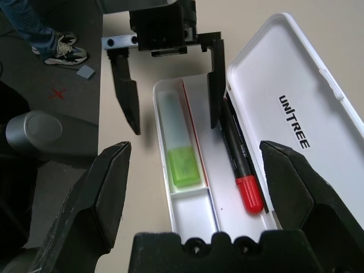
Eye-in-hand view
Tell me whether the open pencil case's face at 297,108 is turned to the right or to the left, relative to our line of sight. left
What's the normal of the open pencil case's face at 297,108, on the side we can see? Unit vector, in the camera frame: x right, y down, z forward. (-0.91, -0.04, -0.41)
